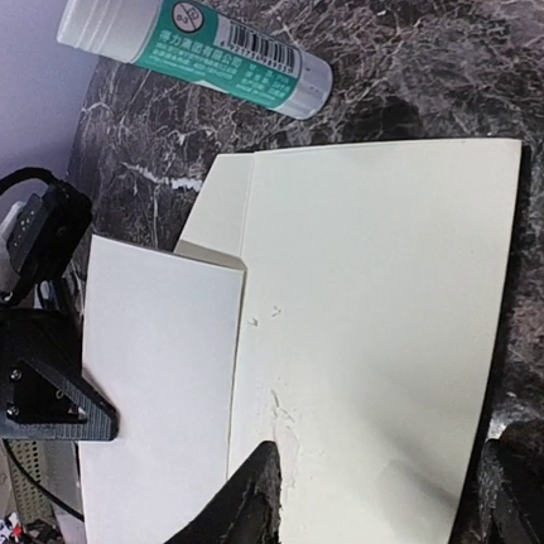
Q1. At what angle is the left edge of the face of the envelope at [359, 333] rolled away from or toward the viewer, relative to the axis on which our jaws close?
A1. away by 38 degrees

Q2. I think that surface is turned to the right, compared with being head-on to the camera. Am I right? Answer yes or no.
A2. no

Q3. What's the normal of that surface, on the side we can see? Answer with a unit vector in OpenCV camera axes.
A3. x=-0.79, y=-0.06, z=-0.61

